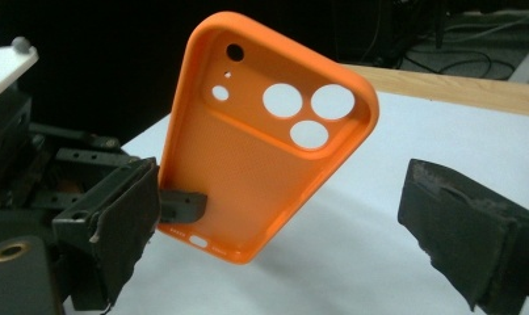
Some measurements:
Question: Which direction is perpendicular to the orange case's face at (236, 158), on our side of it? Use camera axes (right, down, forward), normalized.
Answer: [-0.23, 0.62, -0.75]

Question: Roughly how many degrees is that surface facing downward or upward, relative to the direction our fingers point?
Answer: Down by 22°

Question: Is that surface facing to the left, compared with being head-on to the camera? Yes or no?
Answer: Yes

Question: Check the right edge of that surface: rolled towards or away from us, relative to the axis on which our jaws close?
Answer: Towards

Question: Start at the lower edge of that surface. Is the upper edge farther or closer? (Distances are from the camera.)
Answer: Closer

